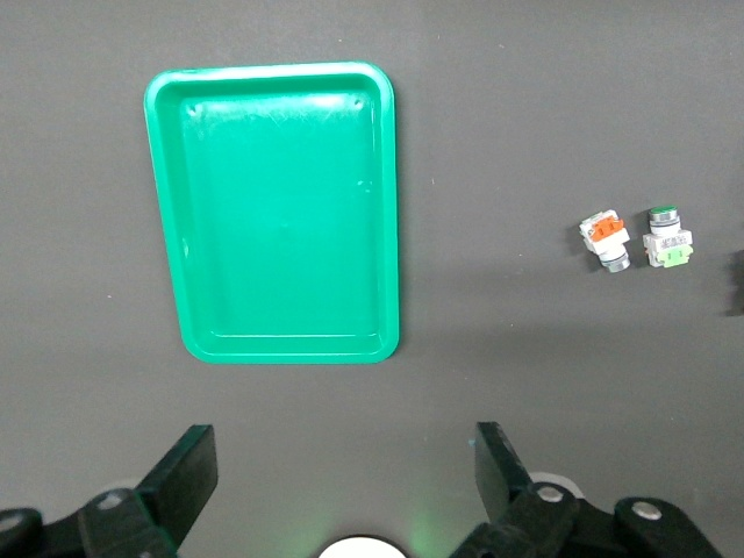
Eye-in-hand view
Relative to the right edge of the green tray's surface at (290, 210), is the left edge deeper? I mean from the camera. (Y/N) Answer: Y
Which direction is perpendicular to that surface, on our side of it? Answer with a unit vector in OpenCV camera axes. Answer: [-0.07, 0.28, -0.96]
